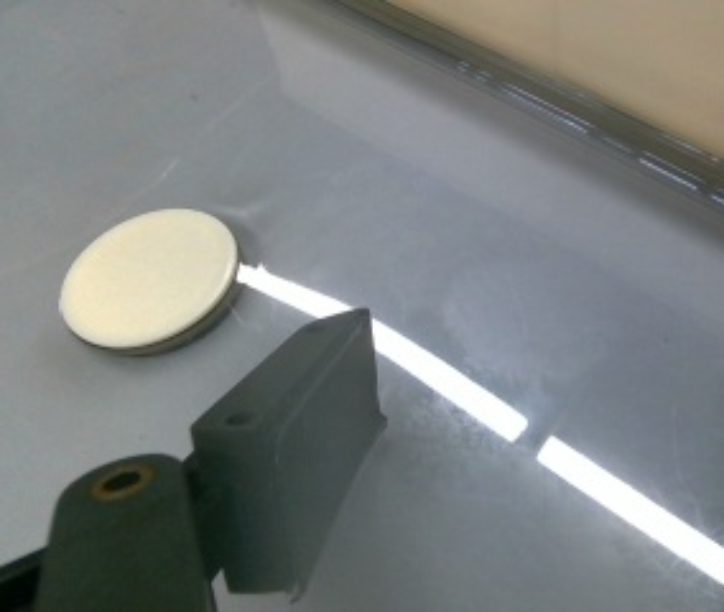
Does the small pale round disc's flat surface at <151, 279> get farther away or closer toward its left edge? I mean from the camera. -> farther away
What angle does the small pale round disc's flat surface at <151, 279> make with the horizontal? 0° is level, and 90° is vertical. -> 3 degrees
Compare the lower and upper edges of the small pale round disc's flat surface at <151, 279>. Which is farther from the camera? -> upper
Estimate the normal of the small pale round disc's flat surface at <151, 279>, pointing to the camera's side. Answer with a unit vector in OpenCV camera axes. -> (-0.21, -0.49, -0.85)
